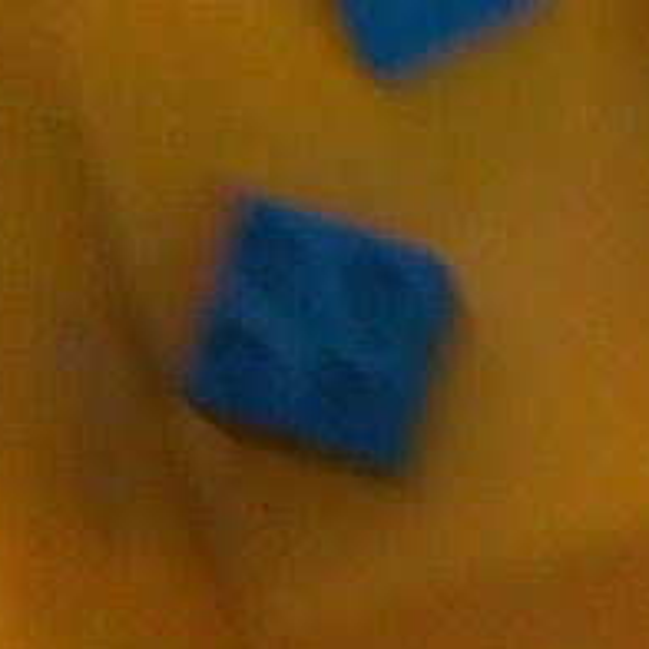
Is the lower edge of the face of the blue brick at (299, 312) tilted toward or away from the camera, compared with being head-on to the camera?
toward the camera
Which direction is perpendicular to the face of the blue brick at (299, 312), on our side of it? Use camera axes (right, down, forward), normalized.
x=-0.11, y=-0.29, z=-0.95
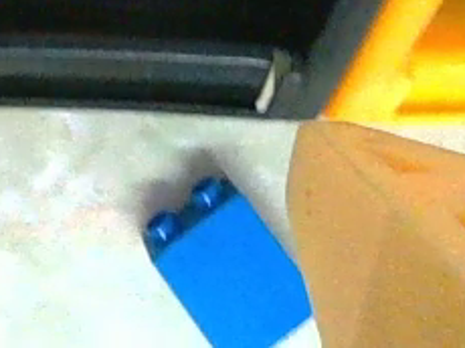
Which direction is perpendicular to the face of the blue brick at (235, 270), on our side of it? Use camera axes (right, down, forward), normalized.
x=0.22, y=0.27, z=-0.94
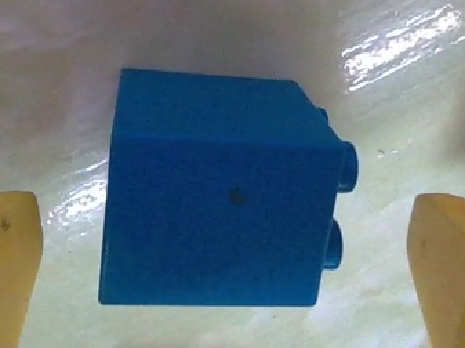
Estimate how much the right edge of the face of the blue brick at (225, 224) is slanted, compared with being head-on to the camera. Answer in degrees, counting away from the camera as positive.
9
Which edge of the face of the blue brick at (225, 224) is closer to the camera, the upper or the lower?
the upper edge
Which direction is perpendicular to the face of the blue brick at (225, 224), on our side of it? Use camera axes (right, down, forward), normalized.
x=0.14, y=0.47, z=-0.87
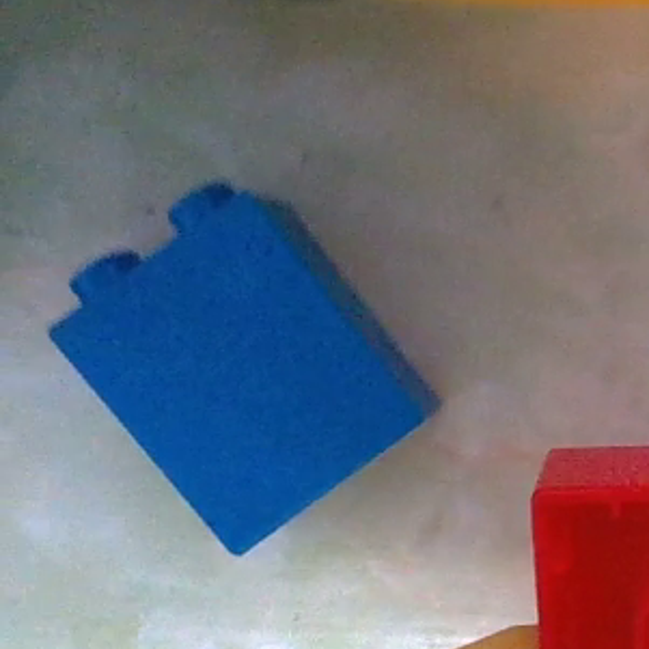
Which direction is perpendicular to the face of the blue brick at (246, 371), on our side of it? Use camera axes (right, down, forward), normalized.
x=-0.30, y=0.05, z=-0.95
